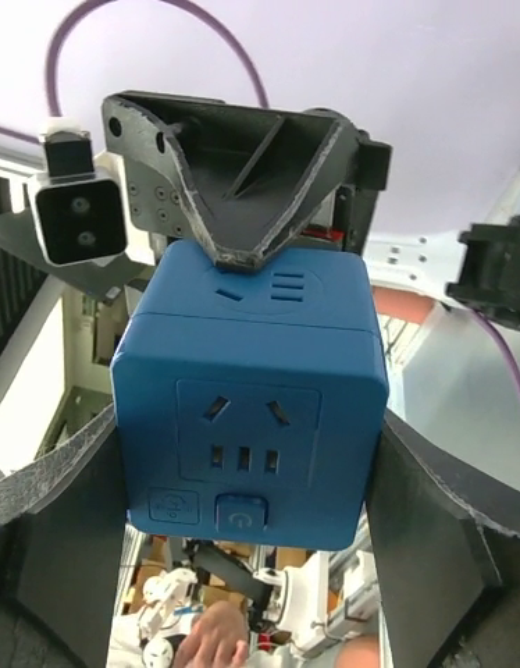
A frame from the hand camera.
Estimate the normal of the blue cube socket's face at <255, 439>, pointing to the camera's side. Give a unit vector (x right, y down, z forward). x=-0.05, y=0.53, z=-0.85
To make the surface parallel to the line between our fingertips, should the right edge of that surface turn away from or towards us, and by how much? turn it away from us by 4 deg
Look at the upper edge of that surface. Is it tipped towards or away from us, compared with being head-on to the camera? towards us
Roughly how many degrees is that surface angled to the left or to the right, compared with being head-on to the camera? to the left by 5 deg
